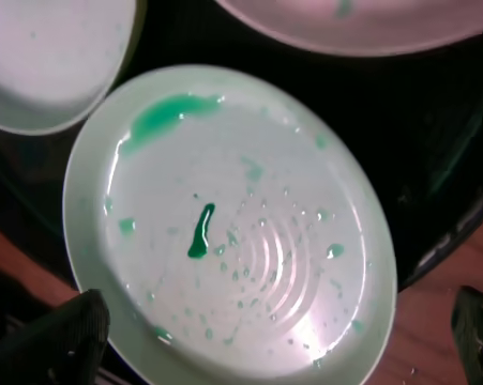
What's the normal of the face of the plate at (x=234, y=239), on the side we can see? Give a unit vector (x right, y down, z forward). [-0.45, 0.24, -0.86]
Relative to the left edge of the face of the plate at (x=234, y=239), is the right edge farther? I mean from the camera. nope
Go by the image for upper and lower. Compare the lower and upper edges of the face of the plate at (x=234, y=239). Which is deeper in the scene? lower
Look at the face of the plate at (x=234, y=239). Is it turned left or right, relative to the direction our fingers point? left
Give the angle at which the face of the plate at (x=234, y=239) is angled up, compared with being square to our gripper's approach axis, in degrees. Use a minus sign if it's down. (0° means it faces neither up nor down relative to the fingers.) 10
